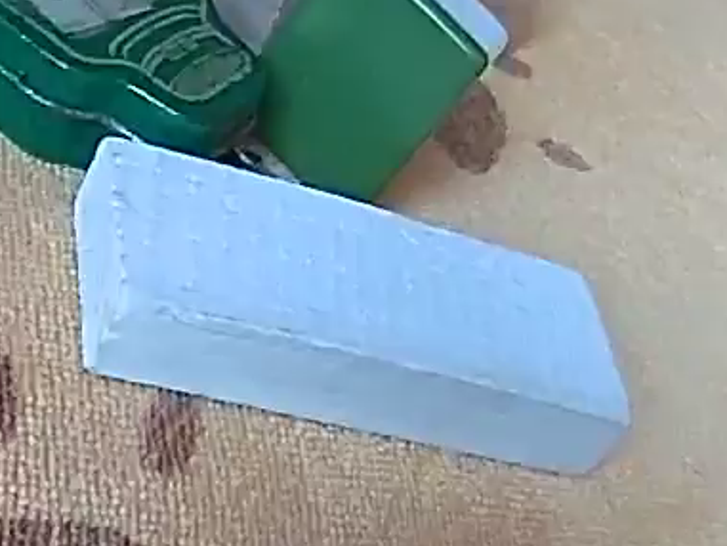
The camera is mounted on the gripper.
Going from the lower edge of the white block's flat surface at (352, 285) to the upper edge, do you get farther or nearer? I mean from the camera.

Farther

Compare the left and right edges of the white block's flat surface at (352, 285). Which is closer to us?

The left edge

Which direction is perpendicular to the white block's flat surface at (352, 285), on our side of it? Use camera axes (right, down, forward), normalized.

x=0.52, y=-0.59, z=-0.62

